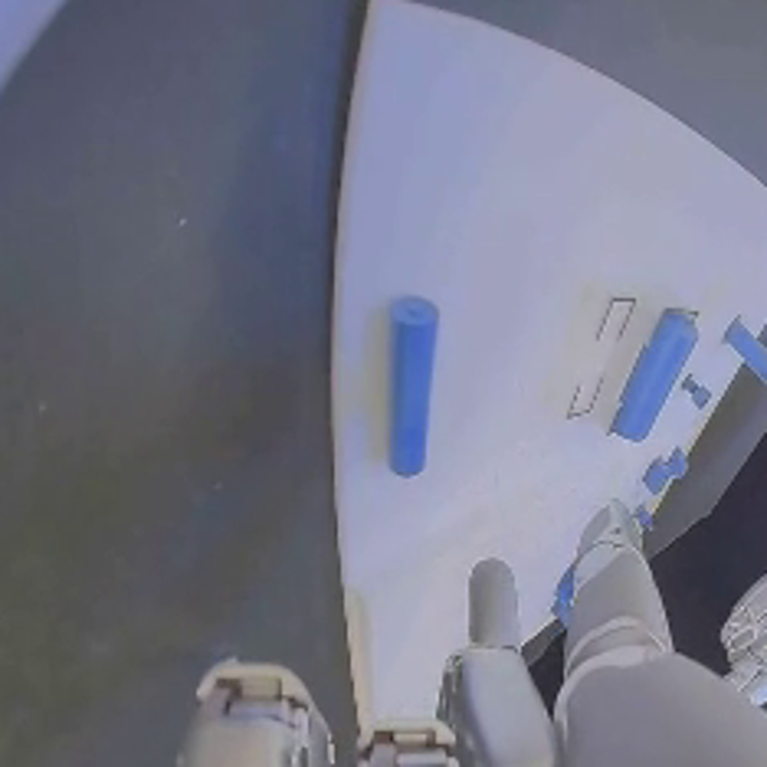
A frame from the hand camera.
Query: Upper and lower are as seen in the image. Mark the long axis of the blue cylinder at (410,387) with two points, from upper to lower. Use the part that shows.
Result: (416,296) and (407,476)
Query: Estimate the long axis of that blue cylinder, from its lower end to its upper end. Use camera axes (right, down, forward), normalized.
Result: x=0.00, y=-0.81, z=-0.58
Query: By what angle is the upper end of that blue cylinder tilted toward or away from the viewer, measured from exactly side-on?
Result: 37° toward the viewer
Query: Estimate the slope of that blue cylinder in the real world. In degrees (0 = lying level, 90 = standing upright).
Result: 0°
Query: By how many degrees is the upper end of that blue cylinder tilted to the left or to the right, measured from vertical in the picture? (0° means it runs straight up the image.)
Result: 3° to the right
